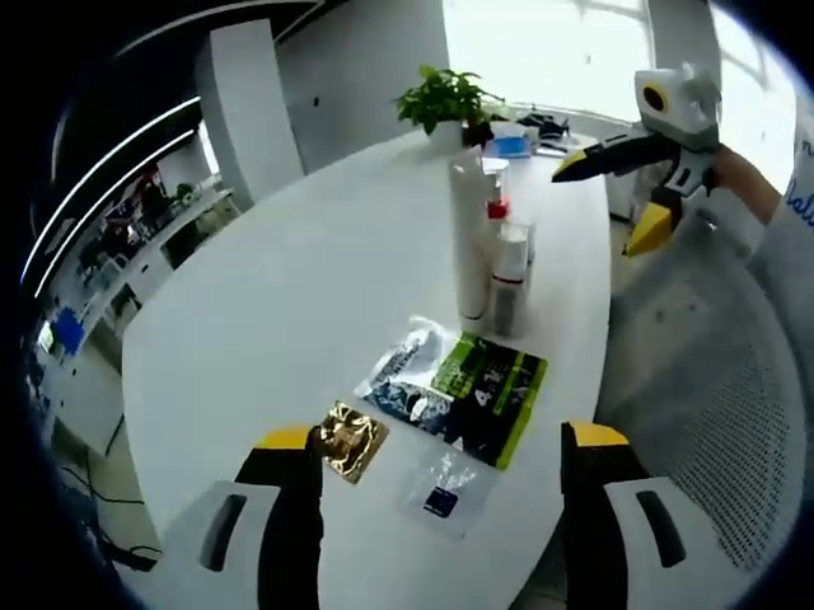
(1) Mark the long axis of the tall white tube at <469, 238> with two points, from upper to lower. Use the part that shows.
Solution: <462, 148> and <473, 329>
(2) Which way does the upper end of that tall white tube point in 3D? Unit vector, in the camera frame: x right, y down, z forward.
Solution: x=-0.19, y=-0.71, z=-0.68
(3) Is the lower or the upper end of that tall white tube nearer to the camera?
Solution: upper
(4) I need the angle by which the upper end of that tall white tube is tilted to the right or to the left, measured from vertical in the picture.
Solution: left by 3°
